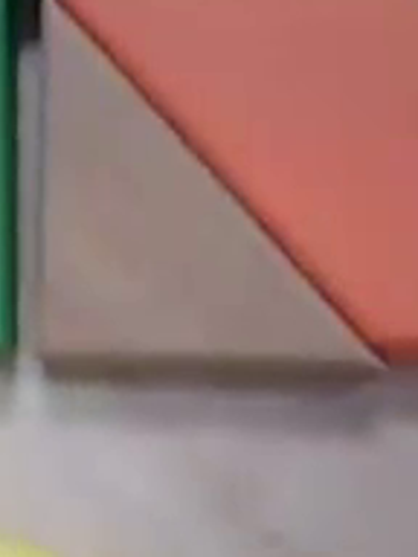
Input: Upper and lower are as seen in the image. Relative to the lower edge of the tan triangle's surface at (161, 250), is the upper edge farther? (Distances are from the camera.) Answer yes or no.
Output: Yes.
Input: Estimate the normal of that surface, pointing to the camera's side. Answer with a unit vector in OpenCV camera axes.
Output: [0.01, -0.17, -0.99]
